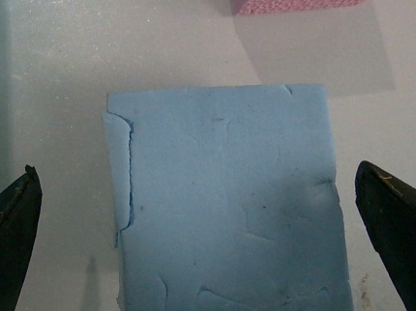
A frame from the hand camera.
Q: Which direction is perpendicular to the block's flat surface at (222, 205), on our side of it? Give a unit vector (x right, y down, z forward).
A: (0.22, -0.06, -0.97)
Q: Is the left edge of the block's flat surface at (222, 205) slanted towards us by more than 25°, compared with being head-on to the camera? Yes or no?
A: no
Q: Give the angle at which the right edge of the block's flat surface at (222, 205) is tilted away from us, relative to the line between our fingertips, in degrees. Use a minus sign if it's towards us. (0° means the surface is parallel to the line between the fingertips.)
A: 3
